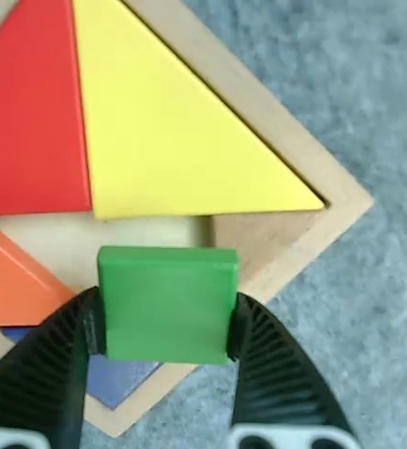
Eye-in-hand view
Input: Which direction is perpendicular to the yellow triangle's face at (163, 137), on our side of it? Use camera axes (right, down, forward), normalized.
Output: [0.13, 0.27, -0.95]
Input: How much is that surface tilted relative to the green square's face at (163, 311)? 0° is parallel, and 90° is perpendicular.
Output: 10 deg
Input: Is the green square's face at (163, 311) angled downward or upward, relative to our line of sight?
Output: downward
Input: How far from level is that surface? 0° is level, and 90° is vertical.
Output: 8 deg
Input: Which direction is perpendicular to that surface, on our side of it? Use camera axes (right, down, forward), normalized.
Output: [0.03, 0.41, -0.91]
